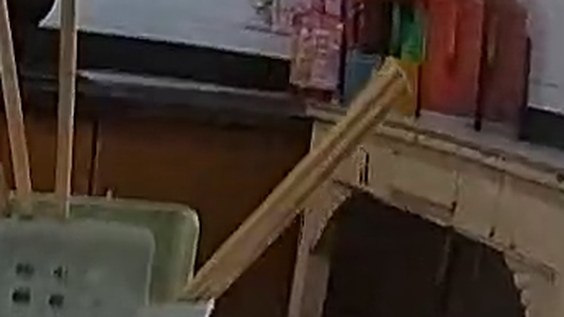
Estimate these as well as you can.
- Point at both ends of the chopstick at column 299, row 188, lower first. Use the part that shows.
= column 188, row 306 and column 405, row 68
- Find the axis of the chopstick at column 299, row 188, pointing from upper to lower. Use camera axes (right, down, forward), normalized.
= [-0.68, 0.72, 0.12]
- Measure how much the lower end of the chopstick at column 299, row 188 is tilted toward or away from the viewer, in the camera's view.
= 8° away
